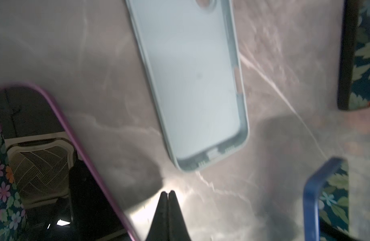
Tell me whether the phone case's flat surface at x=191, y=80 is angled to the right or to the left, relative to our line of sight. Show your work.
Normal (right, down, forward): (0.45, 0.09, -0.89)
Result: Right.

